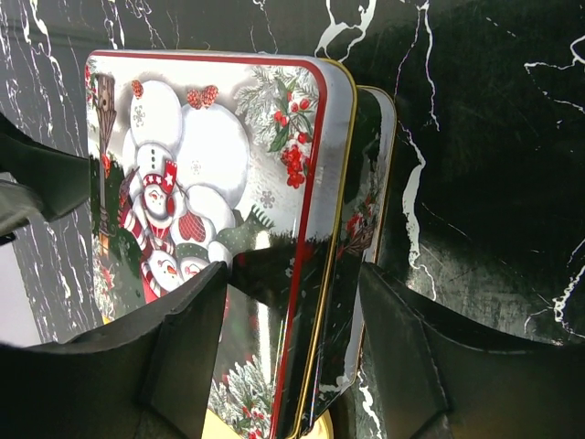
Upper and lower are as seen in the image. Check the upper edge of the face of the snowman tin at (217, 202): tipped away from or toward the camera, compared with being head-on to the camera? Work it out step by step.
Normal (right, down, forward): [-0.61, 0.15, -0.78]
Result: toward the camera
